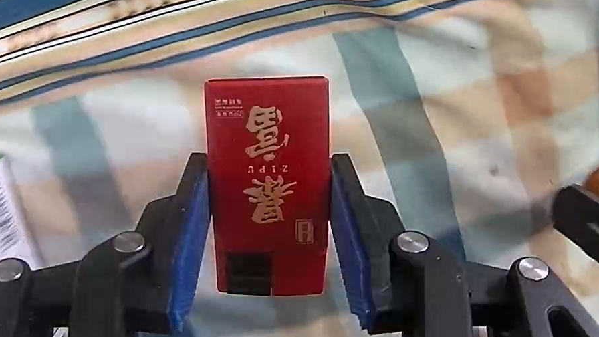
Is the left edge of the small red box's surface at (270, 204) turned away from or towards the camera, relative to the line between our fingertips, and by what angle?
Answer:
0 degrees
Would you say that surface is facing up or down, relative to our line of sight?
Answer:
down
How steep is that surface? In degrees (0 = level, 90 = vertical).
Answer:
7 degrees
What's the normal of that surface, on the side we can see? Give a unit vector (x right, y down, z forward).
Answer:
x=0.09, y=0.36, z=-0.93
